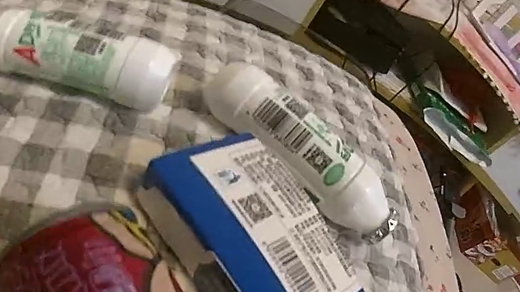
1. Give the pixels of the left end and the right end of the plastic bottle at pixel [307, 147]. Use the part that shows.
[218, 70] and [386, 235]
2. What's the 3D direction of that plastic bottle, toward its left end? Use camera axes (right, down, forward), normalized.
(-0.73, -0.68, 0.08)
